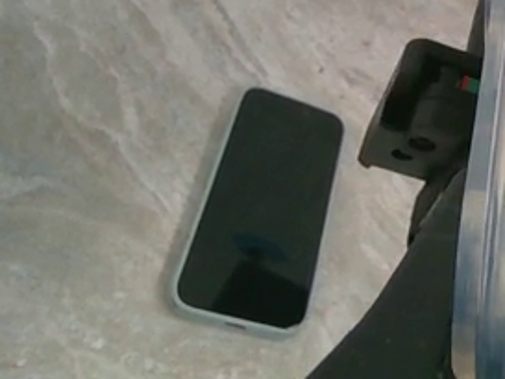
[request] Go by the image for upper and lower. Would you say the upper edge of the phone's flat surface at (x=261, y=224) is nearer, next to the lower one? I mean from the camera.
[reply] no
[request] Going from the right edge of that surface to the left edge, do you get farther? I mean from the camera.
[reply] no
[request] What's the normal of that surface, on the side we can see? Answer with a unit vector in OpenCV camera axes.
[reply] [0.30, -0.47, -0.83]
